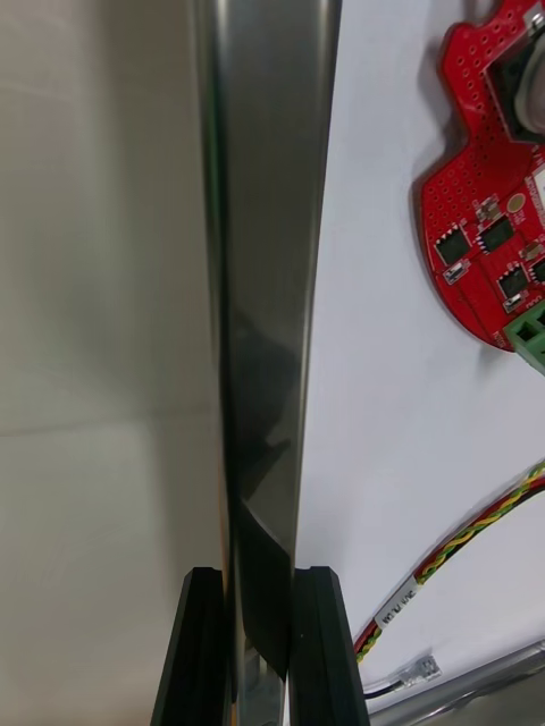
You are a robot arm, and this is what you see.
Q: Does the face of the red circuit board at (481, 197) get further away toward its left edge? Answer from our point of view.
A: no
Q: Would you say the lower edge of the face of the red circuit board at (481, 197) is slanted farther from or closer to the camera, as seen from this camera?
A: farther
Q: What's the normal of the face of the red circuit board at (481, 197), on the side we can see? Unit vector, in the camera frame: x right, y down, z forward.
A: [0.24, 0.51, -0.82]
